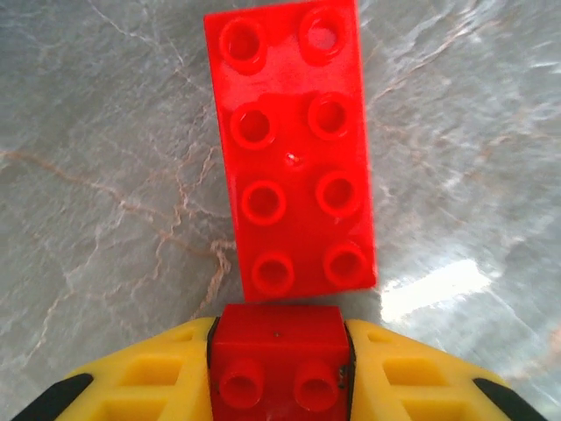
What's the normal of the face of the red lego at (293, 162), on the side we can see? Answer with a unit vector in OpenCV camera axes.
x=0.01, y=0.20, z=-0.98
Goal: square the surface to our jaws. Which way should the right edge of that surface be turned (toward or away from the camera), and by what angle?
turn it toward the camera by 1°
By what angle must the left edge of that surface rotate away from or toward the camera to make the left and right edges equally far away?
turn it away from the camera by 2°
